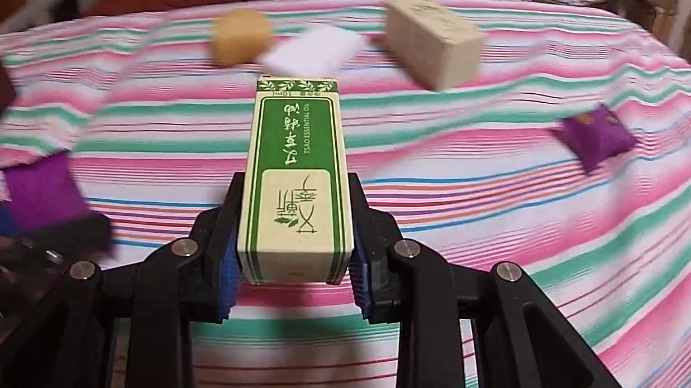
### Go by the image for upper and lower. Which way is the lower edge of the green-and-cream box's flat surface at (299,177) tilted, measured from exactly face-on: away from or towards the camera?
towards

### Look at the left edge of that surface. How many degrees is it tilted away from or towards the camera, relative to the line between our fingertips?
1° away

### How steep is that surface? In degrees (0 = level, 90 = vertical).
7°

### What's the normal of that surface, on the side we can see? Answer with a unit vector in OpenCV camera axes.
x=0.10, y=-0.52, z=-0.85

